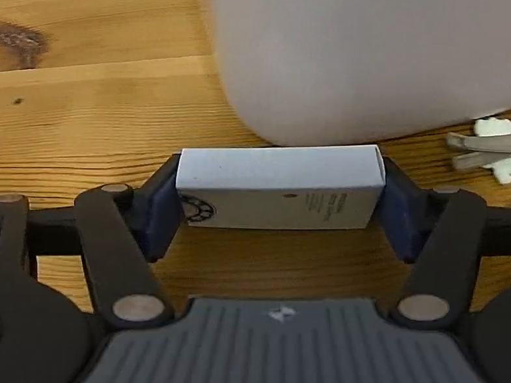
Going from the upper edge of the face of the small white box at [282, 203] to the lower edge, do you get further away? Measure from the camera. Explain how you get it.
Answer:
Normal (right, down, forward): [-0.03, 0.85, -0.53]
Result: Yep.
